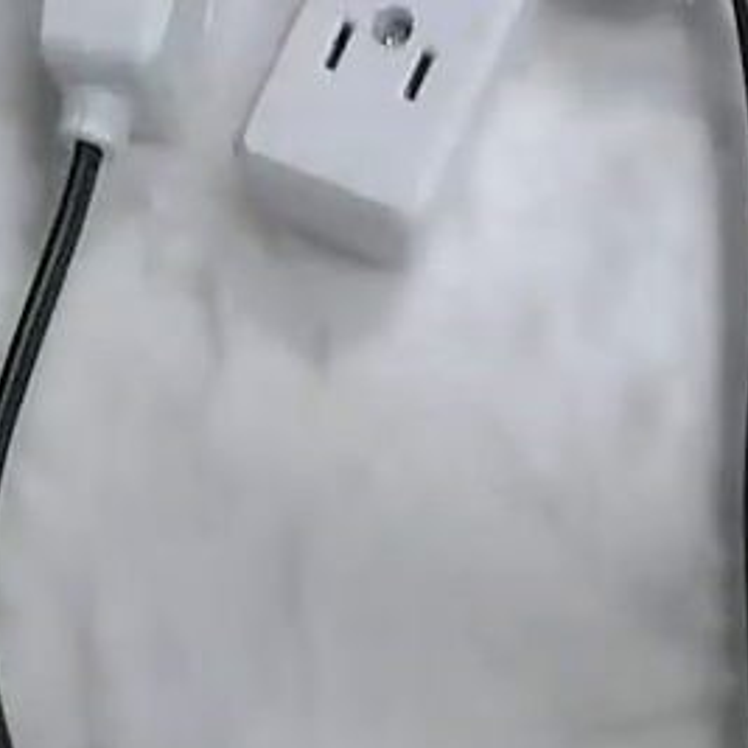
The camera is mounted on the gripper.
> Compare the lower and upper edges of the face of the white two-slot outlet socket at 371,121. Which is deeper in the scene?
Upper.
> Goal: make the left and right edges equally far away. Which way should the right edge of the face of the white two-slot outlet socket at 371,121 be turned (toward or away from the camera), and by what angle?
Turn it away from the camera by 5 degrees.
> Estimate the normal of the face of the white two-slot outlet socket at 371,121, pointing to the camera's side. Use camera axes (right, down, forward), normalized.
[-0.07, -0.28, -0.96]
